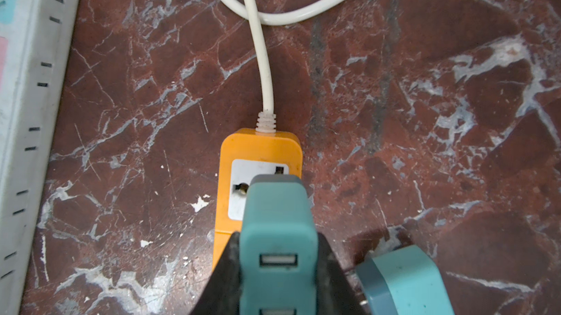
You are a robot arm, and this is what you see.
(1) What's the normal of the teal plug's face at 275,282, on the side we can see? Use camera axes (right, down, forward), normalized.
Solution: (0.02, 0.24, -0.97)
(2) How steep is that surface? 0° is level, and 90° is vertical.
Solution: 4°
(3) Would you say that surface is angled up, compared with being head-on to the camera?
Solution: no
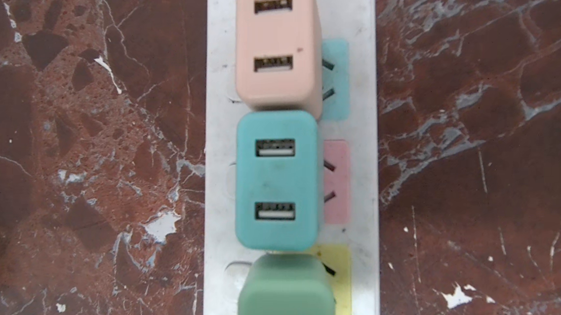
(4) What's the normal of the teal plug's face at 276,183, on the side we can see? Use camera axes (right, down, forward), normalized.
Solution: (-0.17, -0.06, -0.98)
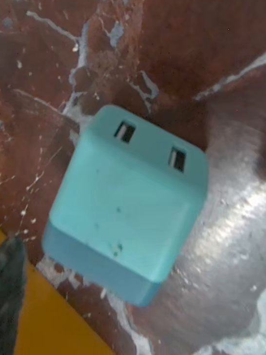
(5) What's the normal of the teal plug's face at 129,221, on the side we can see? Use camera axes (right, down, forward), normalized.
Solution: (-0.21, 0.51, -0.83)
